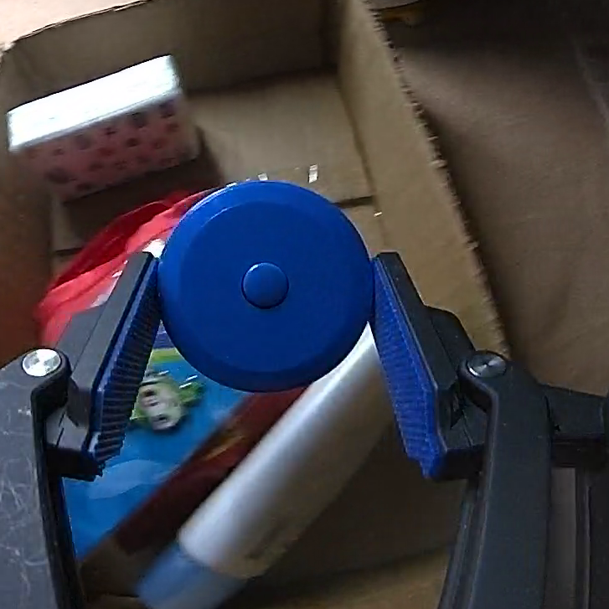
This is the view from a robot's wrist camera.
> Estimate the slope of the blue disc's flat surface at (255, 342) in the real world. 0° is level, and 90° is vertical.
15°
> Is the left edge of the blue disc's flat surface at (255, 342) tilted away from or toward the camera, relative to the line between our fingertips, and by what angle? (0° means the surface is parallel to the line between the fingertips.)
0°
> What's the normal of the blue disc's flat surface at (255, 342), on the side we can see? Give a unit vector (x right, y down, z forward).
[0.08, 0.02, -1.00]
